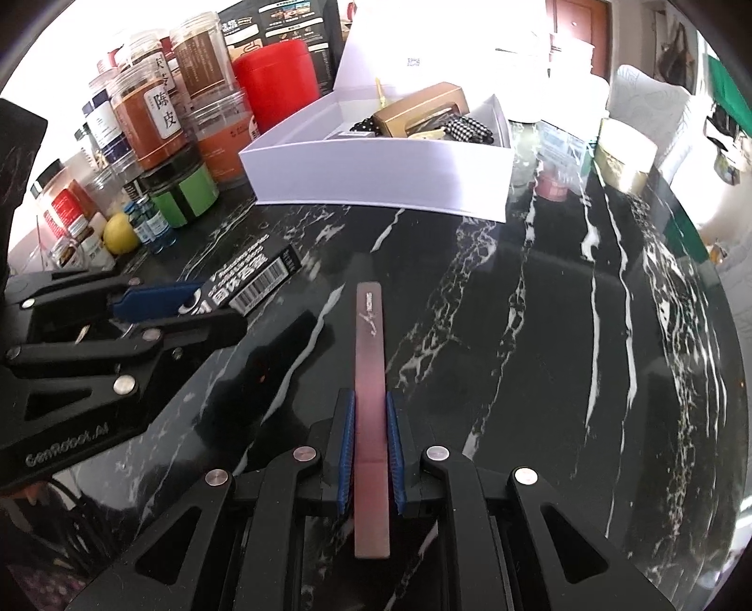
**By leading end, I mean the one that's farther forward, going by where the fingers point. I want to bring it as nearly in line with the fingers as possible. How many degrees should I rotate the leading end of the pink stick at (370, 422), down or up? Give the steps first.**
Ends: upper (368, 282); lower (372, 559)
Axis, lower to upper (right, down, forward): [-0.02, -0.78, 0.62]
Fingers: [-0.02, -0.20, 0.98]
Result: turn it down by 40°

